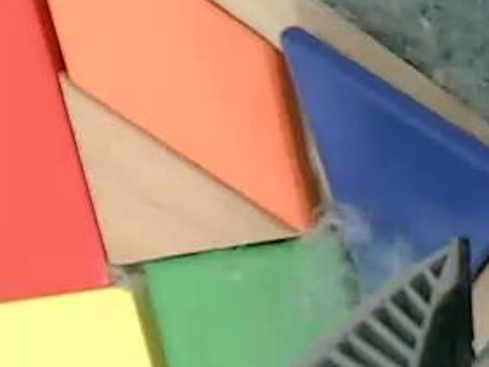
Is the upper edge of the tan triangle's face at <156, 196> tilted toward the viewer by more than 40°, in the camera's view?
No
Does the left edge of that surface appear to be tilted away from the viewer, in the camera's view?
Yes
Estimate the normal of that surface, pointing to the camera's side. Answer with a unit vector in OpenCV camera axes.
[-0.38, 0.26, -0.89]
